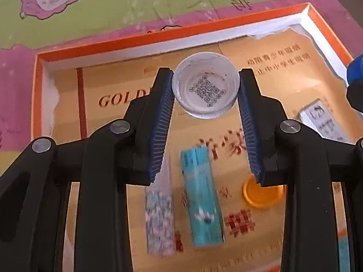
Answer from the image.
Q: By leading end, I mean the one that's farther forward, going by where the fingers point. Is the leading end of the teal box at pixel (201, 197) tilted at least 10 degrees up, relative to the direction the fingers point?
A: Yes.
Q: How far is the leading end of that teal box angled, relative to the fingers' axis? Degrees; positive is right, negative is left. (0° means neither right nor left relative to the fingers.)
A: -11
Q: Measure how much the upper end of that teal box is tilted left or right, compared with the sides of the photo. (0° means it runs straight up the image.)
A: 11 degrees left.
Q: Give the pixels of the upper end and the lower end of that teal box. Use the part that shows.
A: (193, 146) and (211, 246)
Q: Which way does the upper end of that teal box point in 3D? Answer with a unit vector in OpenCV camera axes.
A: x=-0.12, y=-0.95, z=0.29
